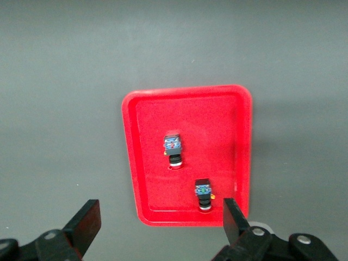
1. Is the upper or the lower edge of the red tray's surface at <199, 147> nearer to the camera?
upper
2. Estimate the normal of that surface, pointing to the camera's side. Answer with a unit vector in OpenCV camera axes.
(-0.10, 0.28, -0.96)
